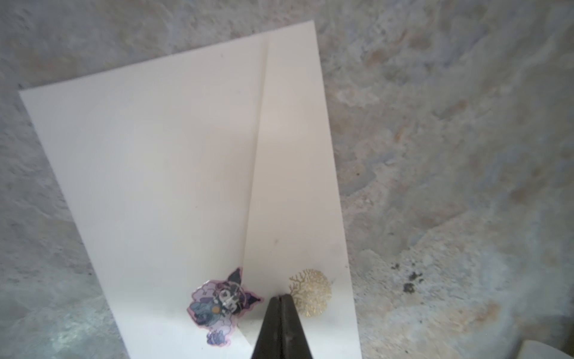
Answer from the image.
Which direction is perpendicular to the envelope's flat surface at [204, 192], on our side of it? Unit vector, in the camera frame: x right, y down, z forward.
[0.08, 0.13, -0.99]
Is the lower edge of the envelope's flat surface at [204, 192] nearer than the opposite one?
nope
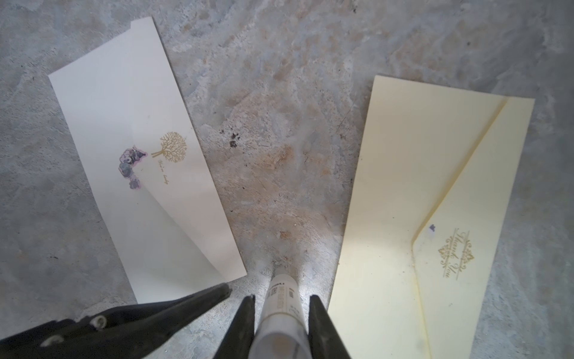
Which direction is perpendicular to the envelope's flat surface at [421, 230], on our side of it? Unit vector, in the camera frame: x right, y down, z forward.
[-0.07, 0.00, -1.00]
